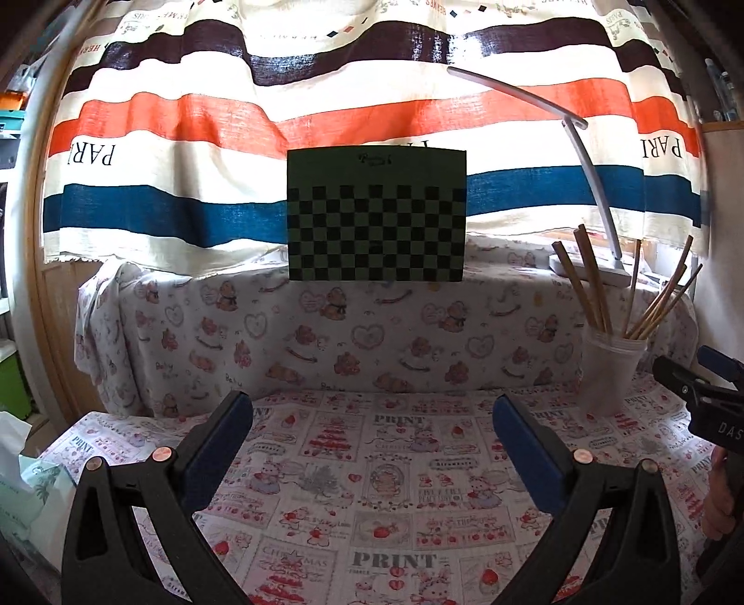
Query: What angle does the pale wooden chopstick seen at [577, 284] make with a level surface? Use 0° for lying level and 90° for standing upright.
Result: 52°
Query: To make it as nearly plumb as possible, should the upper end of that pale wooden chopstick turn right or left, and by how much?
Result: Turn it right by 34°
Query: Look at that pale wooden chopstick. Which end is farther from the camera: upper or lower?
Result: Lower
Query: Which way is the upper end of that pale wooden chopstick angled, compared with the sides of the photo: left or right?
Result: Left
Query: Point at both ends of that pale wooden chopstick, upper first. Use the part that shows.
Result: [555, 241] and [595, 329]
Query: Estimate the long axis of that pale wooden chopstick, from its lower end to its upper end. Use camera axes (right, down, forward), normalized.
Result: [-0.60, -0.80, -0.08]
